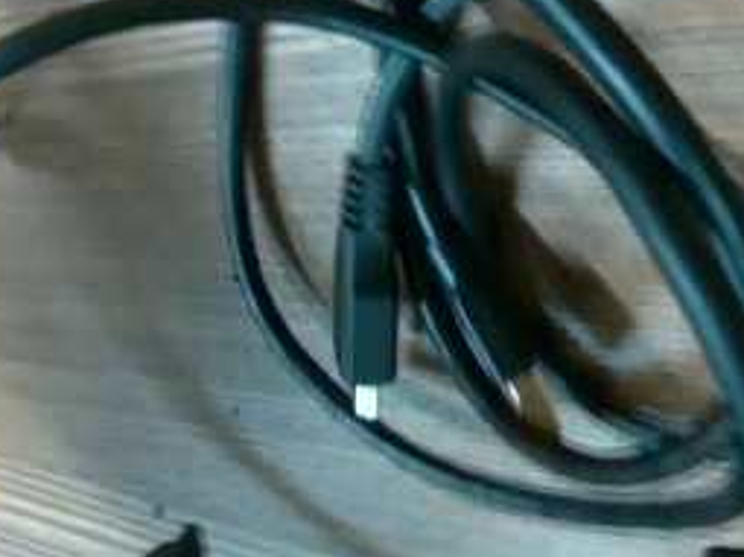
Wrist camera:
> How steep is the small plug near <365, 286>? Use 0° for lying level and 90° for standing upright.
4°
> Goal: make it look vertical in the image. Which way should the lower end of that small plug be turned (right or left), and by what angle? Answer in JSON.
{"turn": "left", "degrees": 1}
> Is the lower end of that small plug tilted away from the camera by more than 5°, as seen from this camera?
Yes
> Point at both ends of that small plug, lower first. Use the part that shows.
<368, 418> and <363, 156>
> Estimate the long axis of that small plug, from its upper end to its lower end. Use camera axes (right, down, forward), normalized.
x=0.02, y=0.93, z=0.36
